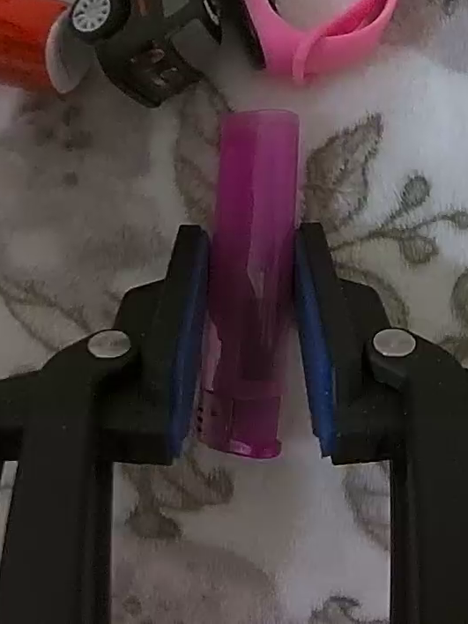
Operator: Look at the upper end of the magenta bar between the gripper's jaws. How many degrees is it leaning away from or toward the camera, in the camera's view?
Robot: 2 degrees toward the camera
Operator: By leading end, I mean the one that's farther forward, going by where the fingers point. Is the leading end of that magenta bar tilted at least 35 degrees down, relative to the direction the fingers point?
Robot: no
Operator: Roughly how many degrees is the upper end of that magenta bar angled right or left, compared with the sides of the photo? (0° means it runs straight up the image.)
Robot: 5 degrees right
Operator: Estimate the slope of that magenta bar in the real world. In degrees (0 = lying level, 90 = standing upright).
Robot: 2 degrees
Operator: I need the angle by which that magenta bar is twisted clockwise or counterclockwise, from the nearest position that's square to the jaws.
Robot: 6 degrees clockwise
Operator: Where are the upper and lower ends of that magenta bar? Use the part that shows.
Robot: 264,109 and 233,456
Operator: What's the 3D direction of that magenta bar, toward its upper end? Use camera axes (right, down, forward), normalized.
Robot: (0.09, -0.99, -0.09)
